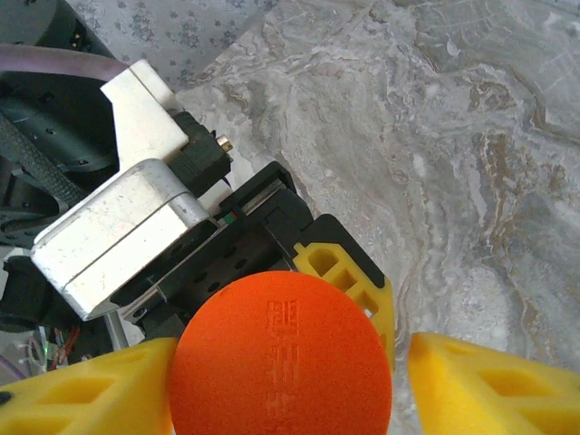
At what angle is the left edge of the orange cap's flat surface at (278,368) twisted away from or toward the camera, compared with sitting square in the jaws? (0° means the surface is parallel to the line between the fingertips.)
0°
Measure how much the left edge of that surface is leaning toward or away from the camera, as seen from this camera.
Away from the camera by 2°
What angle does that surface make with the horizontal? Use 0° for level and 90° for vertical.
21°
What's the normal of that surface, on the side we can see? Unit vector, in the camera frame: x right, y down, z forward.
x=-0.01, y=-0.36, z=-0.93
